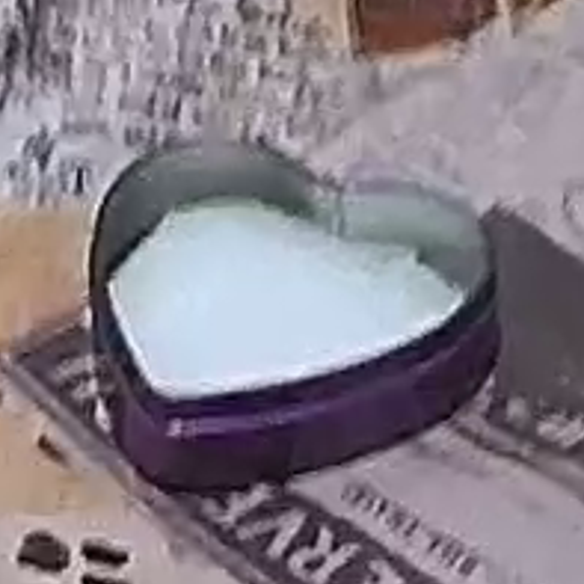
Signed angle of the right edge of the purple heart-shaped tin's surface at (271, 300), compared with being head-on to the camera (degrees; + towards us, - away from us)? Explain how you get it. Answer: Normal (right, down, forward): [-0.05, -0.74, -0.67]
Result: 5
